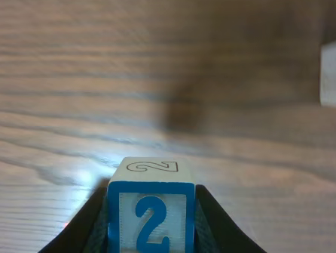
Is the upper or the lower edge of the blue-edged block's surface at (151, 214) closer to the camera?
The upper edge.
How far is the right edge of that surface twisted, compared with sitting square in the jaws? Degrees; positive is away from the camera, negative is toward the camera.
-2
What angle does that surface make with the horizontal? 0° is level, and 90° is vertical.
8°.
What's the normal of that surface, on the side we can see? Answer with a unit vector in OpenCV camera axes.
(0.05, 0.07, -1.00)
